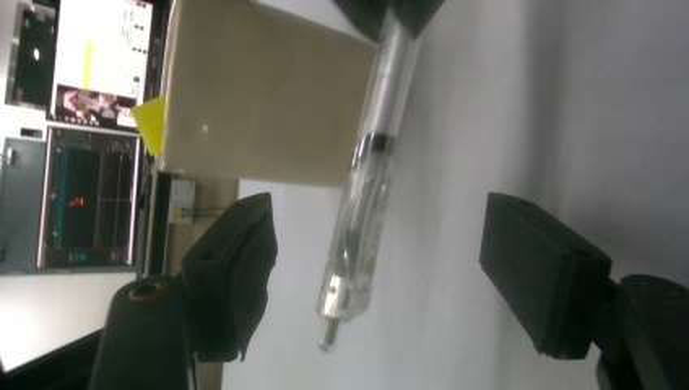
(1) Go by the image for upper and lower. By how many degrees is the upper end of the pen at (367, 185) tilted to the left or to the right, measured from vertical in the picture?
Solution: 13 degrees right
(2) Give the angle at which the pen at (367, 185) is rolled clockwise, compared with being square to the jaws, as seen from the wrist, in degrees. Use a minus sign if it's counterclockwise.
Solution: 13
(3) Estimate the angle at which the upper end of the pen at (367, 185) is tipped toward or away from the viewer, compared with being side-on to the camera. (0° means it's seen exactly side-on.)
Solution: 3 degrees away
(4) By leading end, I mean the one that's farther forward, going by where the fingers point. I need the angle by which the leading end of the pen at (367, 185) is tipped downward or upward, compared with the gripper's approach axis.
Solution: 73 degrees up
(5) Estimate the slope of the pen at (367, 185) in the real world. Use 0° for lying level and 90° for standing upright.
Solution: 7 degrees
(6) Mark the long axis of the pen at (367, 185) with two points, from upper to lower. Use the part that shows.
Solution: (405, 13) and (330, 351)
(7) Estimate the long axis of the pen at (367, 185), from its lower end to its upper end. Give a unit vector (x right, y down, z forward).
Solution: (0.22, -0.98, 0.00)
